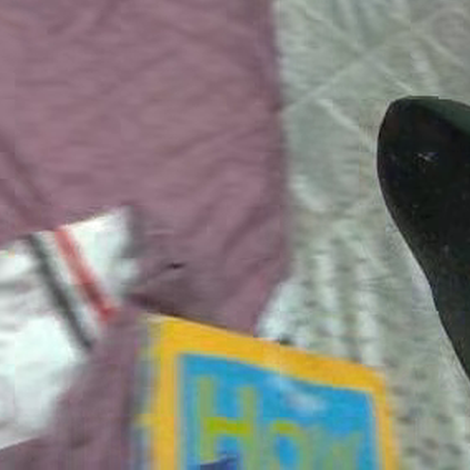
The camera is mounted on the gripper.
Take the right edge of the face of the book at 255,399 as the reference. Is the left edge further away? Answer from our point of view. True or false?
False
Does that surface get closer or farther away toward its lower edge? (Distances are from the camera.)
Closer
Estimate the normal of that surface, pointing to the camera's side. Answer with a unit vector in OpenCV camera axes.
x=0.60, y=-0.32, z=-0.73
